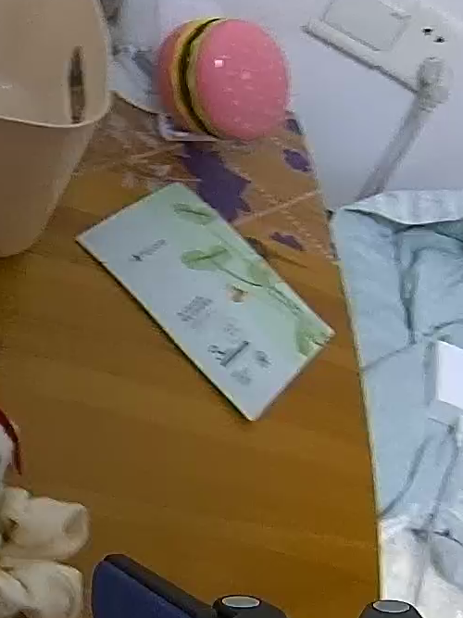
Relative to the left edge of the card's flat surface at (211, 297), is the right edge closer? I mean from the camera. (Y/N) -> N
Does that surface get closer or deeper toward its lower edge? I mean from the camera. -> closer
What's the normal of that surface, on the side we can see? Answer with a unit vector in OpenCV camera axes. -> x=0.48, y=-0.55, z=-0.68
